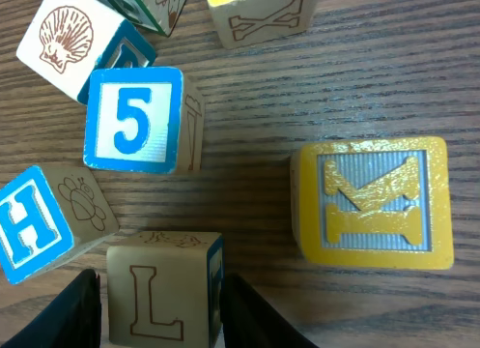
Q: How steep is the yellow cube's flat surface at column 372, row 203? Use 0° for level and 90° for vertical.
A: 1 deg
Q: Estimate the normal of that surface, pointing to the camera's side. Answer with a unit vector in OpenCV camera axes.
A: [-0.10, -0.01, -0.99]
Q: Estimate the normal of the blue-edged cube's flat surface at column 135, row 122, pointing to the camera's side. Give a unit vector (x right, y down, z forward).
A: [-0.06, -0.01, -1.00]
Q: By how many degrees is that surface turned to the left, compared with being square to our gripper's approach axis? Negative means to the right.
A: 17
